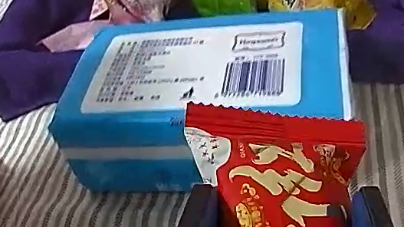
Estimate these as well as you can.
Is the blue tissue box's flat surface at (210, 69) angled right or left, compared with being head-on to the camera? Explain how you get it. Normal (right, down, forward): (-0.23, -0.68, -0.70)
Result: Left
